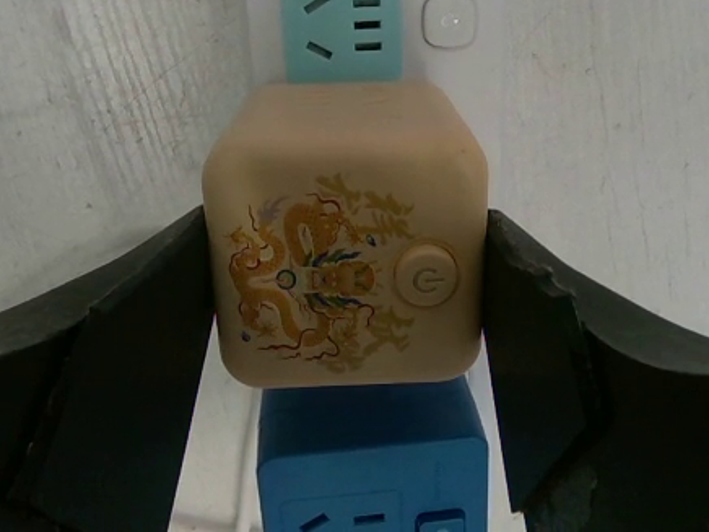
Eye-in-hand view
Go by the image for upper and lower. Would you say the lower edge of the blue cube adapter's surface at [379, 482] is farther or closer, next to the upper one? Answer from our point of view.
farther
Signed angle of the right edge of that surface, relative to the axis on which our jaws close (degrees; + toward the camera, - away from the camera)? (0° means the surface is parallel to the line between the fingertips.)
-5
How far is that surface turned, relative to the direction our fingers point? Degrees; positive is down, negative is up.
-35
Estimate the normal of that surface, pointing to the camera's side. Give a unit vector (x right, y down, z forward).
(0.06, 0.45, -0.89)
